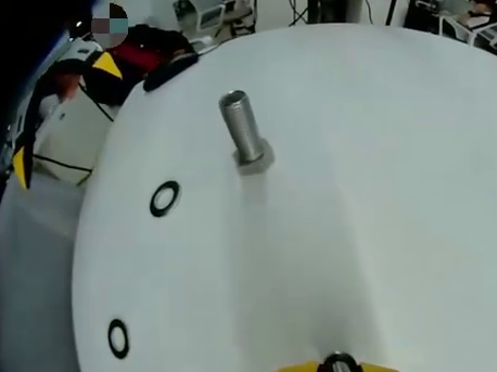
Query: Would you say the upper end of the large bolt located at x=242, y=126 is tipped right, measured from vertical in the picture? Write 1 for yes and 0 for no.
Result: 0
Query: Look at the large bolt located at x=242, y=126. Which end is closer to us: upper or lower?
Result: the upper end
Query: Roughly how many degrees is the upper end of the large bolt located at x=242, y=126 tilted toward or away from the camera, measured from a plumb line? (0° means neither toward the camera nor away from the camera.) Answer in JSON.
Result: {"direction": "away", "degrees": 2}
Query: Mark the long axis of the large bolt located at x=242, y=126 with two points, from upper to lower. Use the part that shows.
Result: x=230, y=92 and x=256, y=161
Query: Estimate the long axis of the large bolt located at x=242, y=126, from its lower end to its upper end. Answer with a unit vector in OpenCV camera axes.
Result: [-0.31, -0.58, -0.76]
